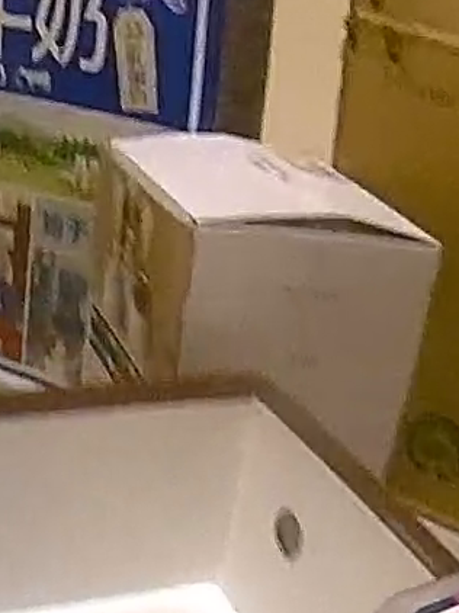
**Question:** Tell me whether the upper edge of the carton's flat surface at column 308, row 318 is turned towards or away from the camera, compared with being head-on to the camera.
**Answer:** Towards the camera.

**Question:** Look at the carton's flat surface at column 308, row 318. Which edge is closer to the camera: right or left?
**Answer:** The left edge.

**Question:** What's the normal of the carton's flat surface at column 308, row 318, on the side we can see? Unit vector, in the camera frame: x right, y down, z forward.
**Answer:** (0.38, 0.38, -0.84)

